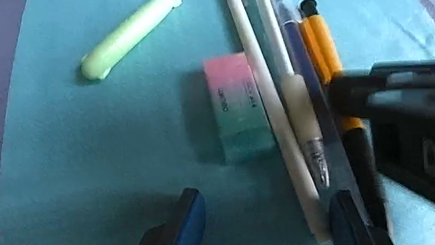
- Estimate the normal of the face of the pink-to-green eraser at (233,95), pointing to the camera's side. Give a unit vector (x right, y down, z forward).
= [-0.09, -0.50, -0.86]
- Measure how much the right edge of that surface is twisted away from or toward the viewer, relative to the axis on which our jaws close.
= 2° away
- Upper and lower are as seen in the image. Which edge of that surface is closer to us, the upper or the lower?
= lower
